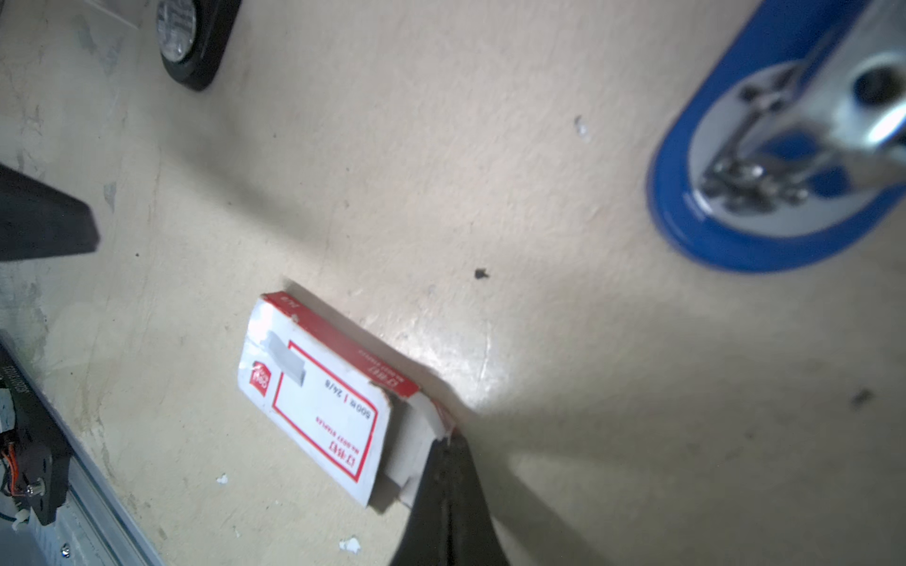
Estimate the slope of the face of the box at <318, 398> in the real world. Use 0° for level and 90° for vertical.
2°.
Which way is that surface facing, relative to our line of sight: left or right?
Left.
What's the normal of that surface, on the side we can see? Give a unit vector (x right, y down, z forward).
[-0.42, 0.04, -0.91]
